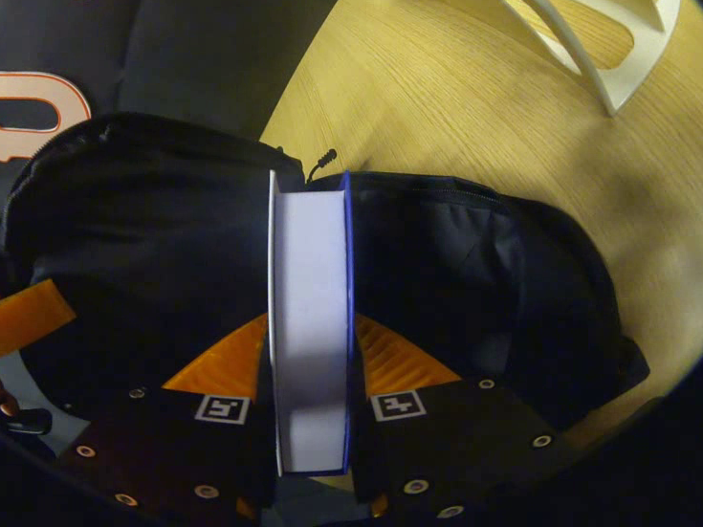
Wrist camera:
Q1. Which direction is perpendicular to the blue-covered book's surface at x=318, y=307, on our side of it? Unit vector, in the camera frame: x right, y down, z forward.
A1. (0.16, -0.04, -0.99)

